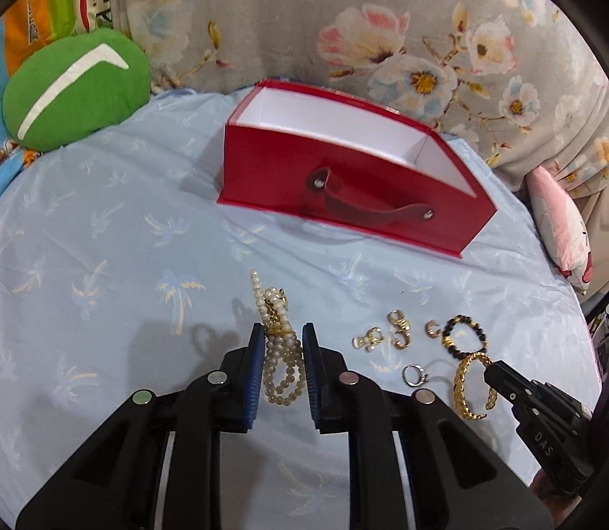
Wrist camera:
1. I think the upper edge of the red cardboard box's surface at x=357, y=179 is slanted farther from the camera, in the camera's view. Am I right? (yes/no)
no
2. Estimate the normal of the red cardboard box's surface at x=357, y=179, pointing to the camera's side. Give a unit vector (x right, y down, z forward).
(-0.04, 0.79, -0.62)
